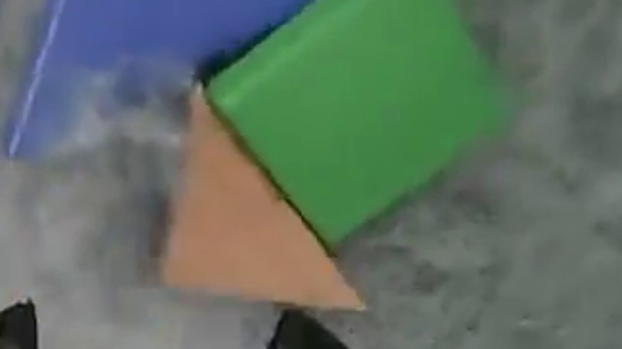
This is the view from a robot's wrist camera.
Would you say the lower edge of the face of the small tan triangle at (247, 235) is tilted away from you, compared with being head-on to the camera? yes
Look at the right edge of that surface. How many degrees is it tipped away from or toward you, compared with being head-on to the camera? away by 12°
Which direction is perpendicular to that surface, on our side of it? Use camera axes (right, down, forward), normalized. (0.26, 0.30, -0.92)
